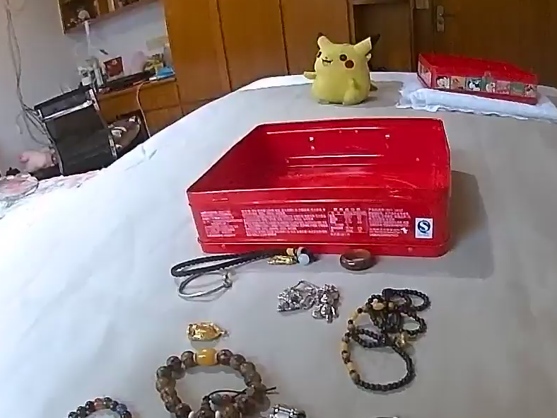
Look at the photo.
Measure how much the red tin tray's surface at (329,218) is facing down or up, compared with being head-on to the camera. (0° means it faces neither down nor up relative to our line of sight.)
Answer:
27° down
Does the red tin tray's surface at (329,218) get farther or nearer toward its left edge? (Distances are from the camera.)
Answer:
farther
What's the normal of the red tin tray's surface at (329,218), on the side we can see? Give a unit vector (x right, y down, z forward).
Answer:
[-0.29, 0.44, -0.85]
